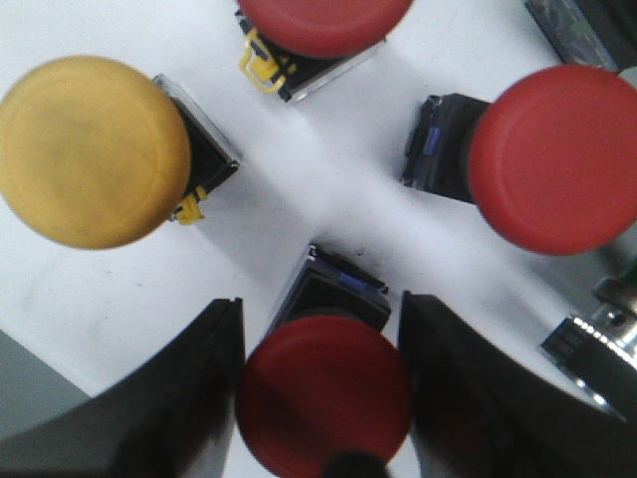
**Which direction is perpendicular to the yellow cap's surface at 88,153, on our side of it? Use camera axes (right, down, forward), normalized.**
x=0.04, y=0.19, z=-0.98

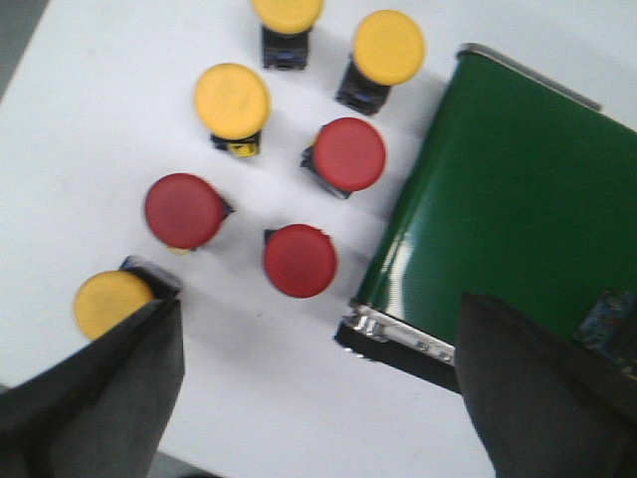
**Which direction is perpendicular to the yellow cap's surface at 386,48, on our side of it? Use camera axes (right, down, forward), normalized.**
x=0.07, y=0.04, z=-1.00

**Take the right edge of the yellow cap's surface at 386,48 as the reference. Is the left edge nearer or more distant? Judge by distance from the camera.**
nearer

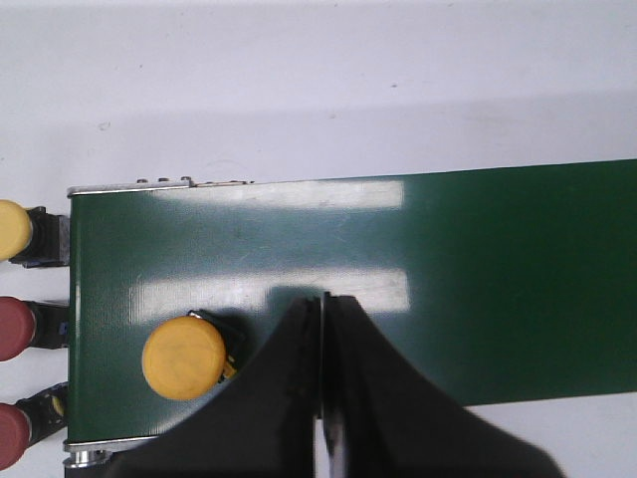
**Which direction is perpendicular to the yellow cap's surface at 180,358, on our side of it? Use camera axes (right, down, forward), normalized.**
x=0.05, y=-0.14, z=-0.99

